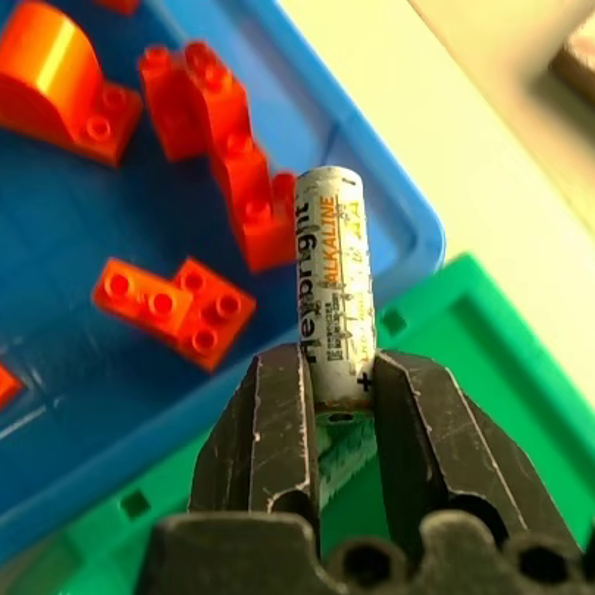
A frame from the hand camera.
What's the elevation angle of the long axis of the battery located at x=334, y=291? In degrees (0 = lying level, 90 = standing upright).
8 degrees
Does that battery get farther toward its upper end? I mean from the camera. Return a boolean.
true
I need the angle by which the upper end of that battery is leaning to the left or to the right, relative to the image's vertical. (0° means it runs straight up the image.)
left by 5 degrees
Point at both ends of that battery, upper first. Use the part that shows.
x=322, y=166 and x=346, y=412
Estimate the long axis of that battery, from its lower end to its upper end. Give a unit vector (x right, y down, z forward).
[-0.06, -0.89, 0.45]
